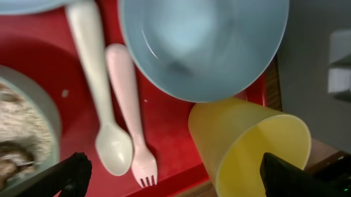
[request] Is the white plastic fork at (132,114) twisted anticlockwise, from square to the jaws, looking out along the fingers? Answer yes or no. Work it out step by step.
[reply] Ends: upper (115,44); lower (149,185)
Axis, lower to upper (right, down, forward): (-0.13, -0.93, -0.35)
Fingers: (0.01, -0.44, 0.90)
Result: Yes
